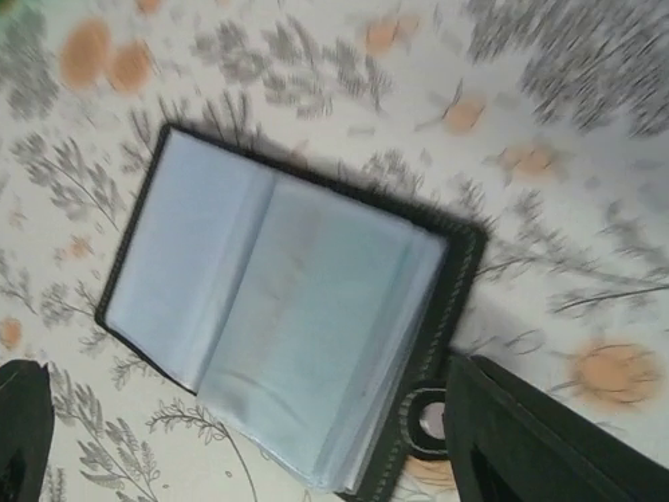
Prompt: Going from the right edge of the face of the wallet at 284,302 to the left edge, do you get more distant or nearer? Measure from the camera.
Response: More distant

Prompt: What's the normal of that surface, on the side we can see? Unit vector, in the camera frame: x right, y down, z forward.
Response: [-0.44, -0.10, -0.89]

